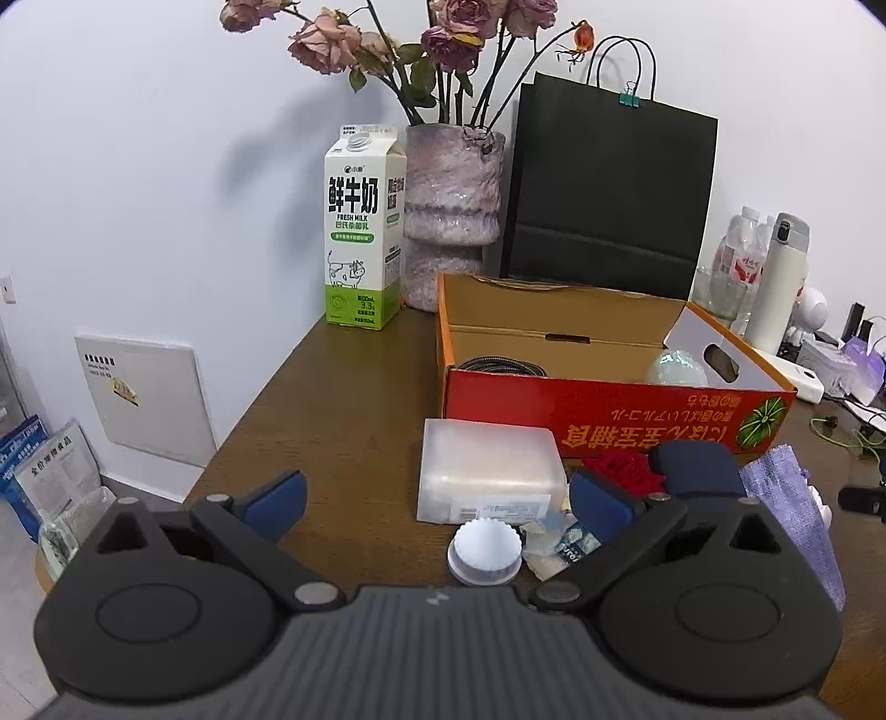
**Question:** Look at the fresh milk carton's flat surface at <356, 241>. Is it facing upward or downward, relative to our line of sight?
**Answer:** down

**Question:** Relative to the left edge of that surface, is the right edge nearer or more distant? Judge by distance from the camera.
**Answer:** nearer

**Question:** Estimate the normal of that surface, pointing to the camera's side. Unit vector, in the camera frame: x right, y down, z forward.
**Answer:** [-0.20, 0.44, -0.88]

